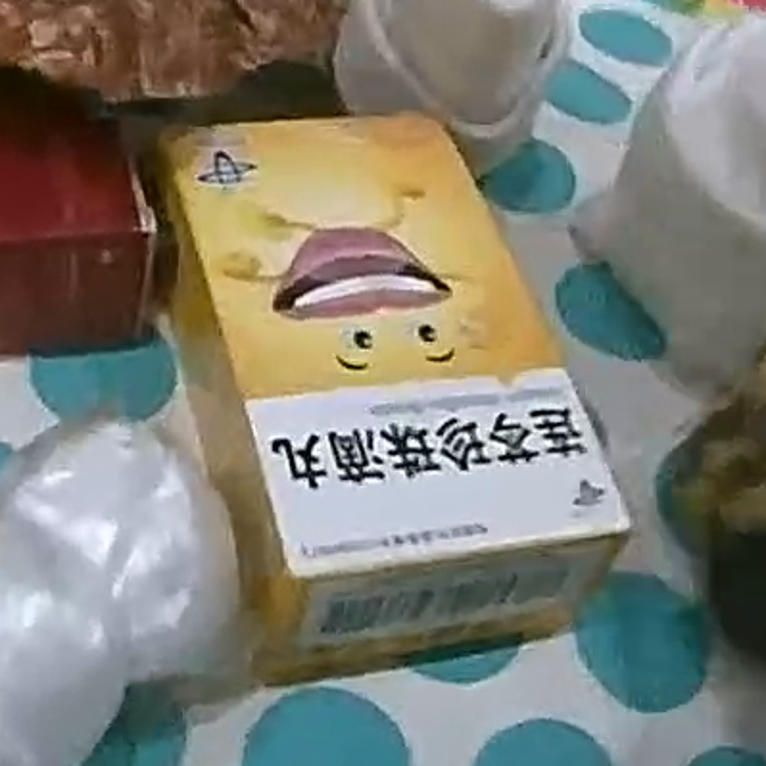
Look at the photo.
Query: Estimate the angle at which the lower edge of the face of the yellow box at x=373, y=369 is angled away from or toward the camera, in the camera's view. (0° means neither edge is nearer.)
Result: toward by 39°
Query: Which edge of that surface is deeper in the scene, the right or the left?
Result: right
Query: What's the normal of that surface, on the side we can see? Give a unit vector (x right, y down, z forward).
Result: x=0.22, y=-0.61, z=-0.76
